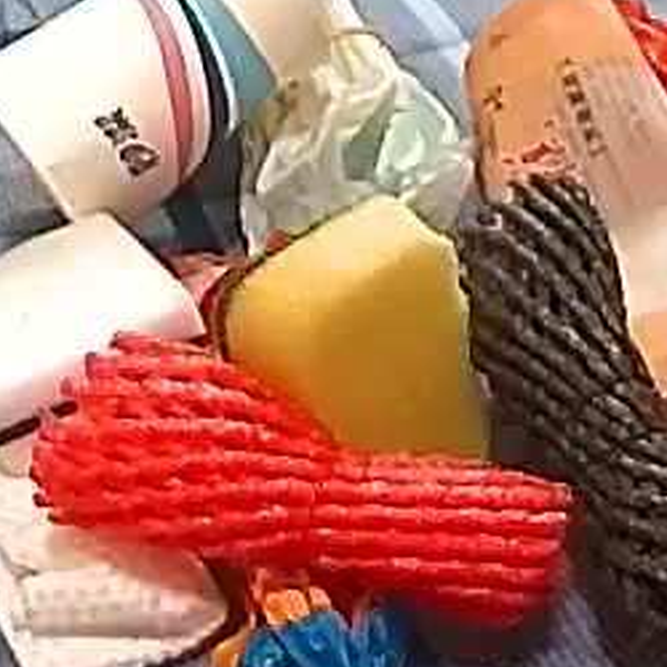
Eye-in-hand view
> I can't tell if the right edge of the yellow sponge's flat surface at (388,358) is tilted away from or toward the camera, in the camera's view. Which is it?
Away from the camera
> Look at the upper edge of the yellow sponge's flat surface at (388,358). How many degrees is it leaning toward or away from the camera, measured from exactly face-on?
8 deg toward the camera
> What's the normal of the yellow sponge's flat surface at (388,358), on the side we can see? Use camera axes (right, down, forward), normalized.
[0.48, 0.11, -0.87]
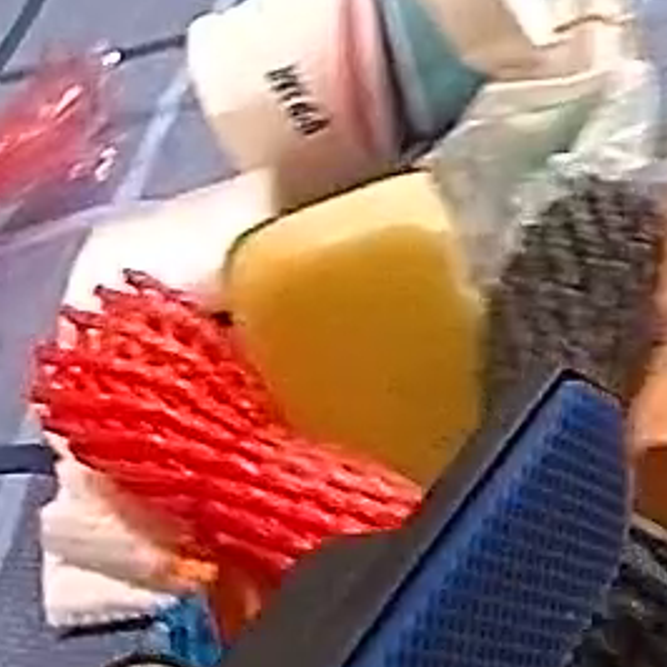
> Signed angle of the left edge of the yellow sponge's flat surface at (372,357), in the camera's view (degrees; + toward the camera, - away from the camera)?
2
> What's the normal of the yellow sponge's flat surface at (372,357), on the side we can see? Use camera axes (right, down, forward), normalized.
[0.00, 0.12, -0.99]
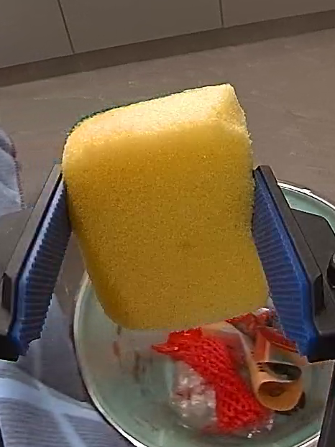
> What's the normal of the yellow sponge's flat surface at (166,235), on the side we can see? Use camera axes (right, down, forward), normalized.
[0.03, 0.51, -0.86]
